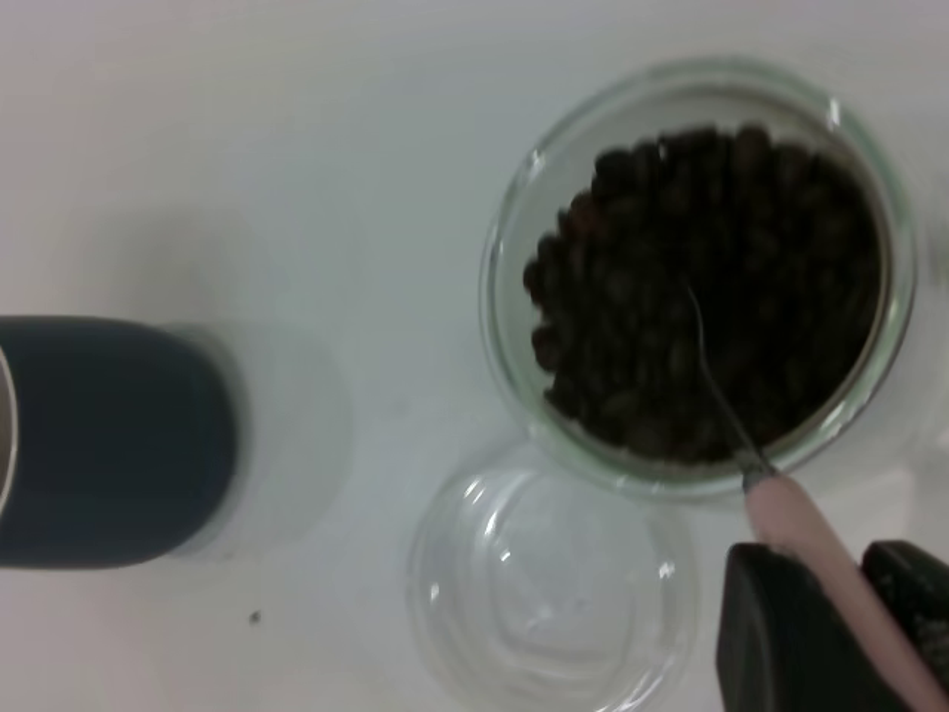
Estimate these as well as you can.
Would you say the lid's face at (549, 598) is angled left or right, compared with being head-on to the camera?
Left
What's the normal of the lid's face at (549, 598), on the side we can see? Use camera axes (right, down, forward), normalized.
x=-0.53, y=-0.08, z=-0.84
